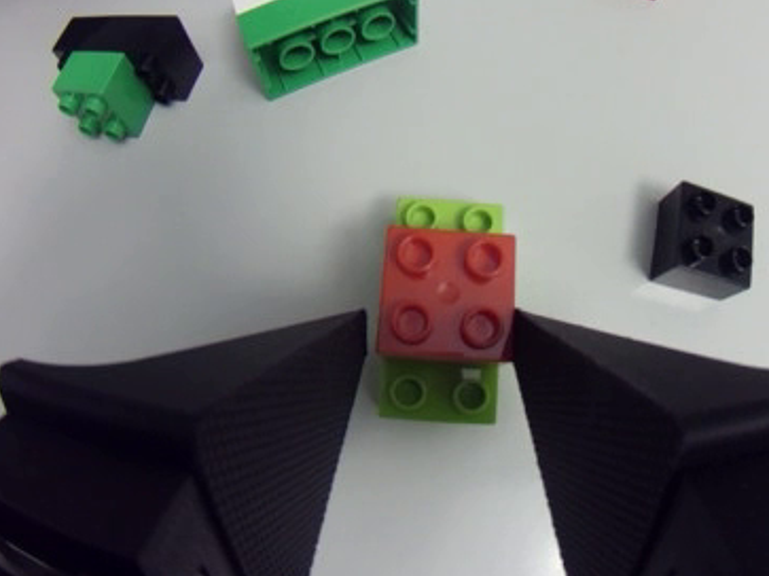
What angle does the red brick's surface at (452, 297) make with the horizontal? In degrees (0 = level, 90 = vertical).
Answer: 3°.
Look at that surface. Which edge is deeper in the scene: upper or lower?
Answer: Upper.
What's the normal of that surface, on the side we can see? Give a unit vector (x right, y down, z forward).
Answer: [-0.06, -0.17, -0.98]
